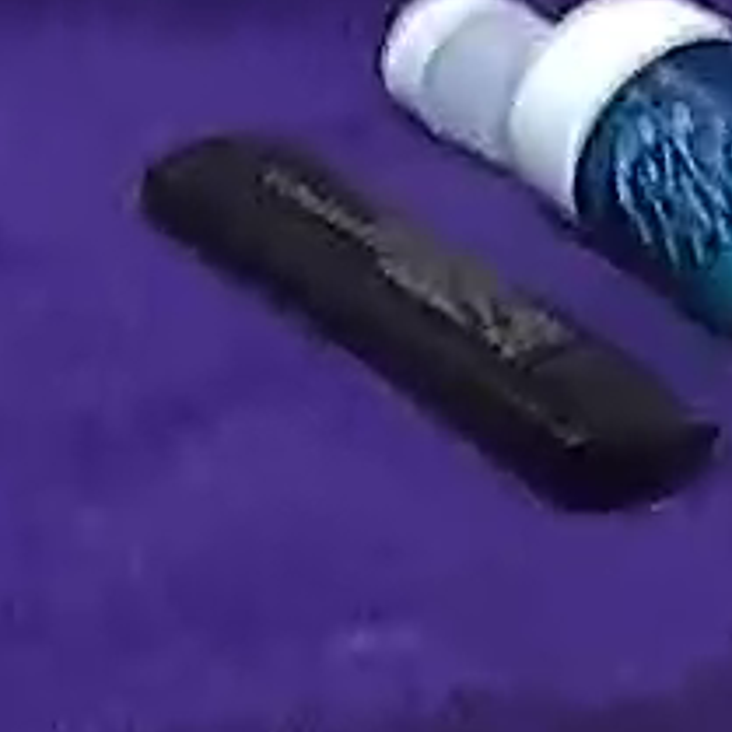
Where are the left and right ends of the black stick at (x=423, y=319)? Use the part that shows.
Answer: (x=159, y=151) and (x=677, y=500)
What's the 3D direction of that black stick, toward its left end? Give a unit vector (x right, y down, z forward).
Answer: (-0.64, -0.48, 0.60)
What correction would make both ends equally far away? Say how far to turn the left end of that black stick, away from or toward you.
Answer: Turn it 37° toward me
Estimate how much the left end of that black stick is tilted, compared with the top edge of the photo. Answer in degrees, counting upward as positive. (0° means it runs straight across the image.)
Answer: 34
